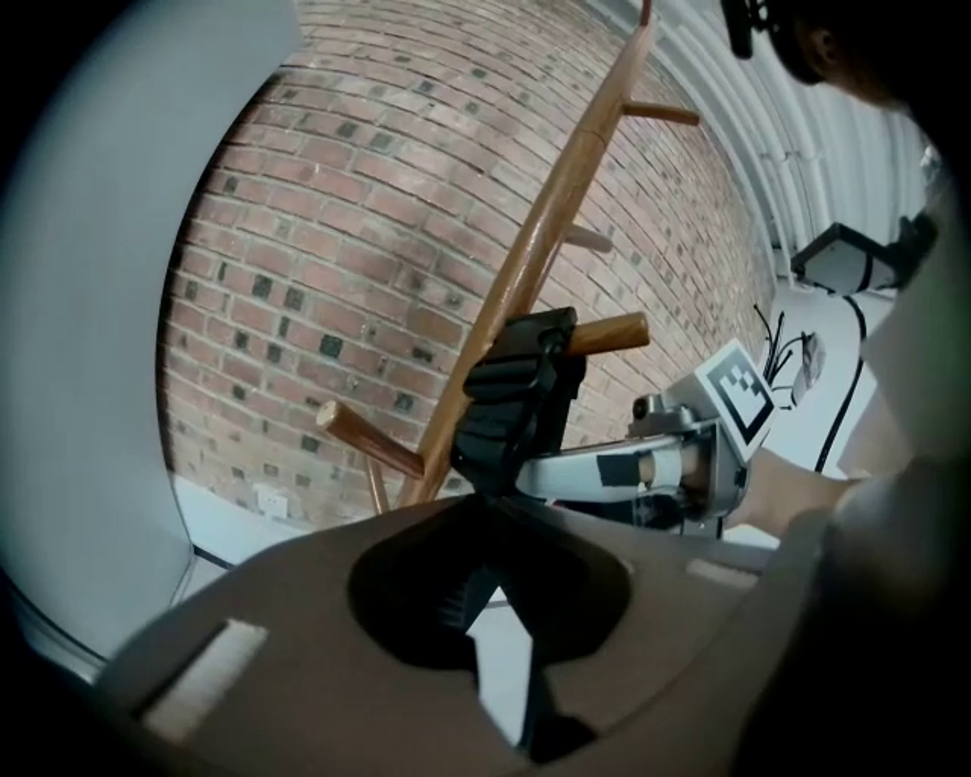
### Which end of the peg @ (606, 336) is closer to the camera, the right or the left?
The right end.

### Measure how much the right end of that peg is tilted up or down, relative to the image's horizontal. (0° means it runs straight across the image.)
Up by 12°.

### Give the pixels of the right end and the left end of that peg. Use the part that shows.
(648, 327) and (565, 345)

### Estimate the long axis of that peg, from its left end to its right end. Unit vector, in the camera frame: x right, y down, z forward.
x=0.70, y=-0.10, z=-0.70

